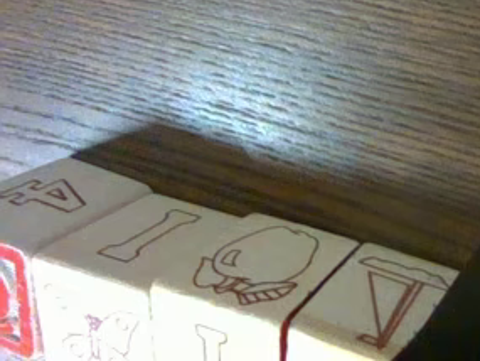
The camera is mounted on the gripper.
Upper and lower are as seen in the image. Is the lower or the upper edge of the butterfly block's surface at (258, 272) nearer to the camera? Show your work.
Normal (right, down, forward): [-0.08, -0.88, -0.47]
Result: Lower
